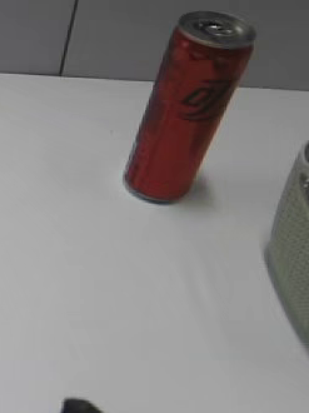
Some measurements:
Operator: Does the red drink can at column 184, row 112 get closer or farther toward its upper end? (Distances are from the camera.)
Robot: closer
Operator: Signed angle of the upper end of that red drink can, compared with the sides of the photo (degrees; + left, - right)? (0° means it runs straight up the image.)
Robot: -23
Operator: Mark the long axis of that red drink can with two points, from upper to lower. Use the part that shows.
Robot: column 225, row 14 and column 146, row 199
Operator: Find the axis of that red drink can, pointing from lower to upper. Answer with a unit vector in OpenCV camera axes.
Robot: x=0.28, y=-0.72, z=-0.64
